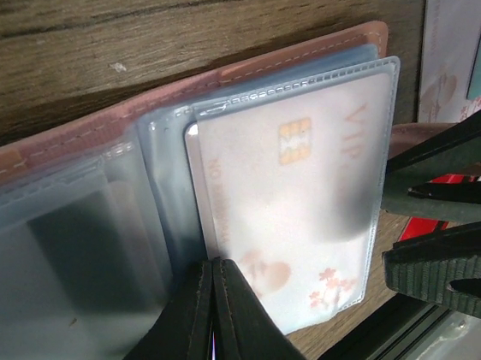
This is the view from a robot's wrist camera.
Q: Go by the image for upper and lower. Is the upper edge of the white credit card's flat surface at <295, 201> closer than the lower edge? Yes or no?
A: yes
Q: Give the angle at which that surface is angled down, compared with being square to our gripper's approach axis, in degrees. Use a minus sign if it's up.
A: 3
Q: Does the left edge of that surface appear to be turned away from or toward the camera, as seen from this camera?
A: toward
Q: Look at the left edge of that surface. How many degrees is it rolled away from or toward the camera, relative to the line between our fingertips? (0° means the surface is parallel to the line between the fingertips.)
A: toward by 20°
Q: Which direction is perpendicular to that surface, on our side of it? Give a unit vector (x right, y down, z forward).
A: x=0.41, y=0.49, z=-0.77
